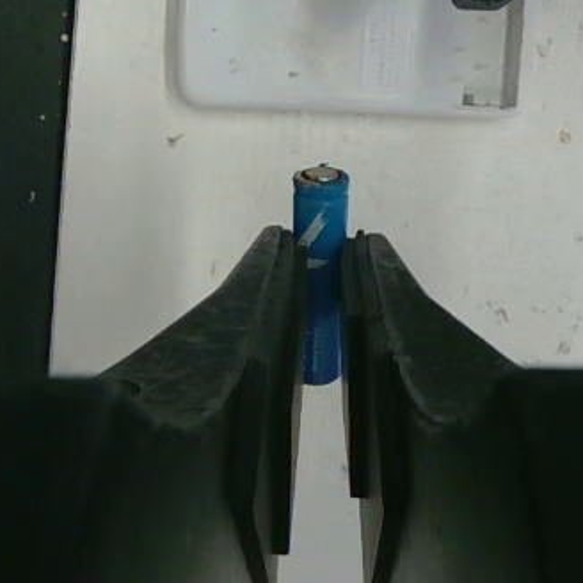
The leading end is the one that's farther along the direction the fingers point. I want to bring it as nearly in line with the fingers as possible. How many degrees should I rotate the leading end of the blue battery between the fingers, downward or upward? Turn it 58 deg down.
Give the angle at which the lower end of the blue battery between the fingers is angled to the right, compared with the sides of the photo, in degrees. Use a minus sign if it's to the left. 1
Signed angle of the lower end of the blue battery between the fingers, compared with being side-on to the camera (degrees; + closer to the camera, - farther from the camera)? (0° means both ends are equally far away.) -28
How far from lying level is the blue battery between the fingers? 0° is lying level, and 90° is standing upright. 11 deg.
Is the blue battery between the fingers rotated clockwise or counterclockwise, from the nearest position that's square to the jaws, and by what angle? 1 deg CCW.
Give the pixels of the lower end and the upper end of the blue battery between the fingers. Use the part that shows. (323, 384) and (319, 166)
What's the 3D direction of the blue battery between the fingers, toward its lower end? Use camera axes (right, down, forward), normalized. [0.03, 0.88, 0.47]
